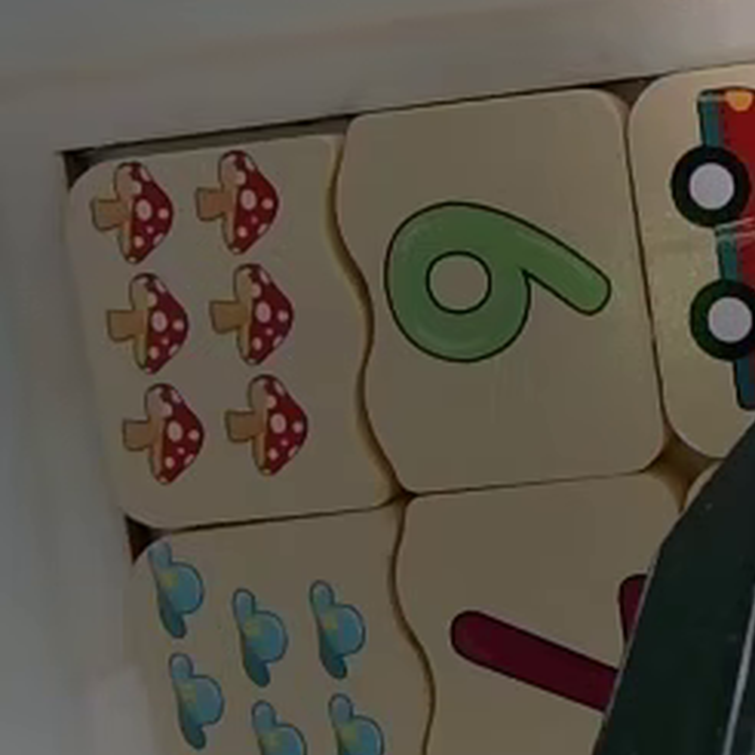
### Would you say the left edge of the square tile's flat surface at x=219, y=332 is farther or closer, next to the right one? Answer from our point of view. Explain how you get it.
Normal (right, down, forward): x=-0.53, y=0.18, z=-0.83
Result: Farther.

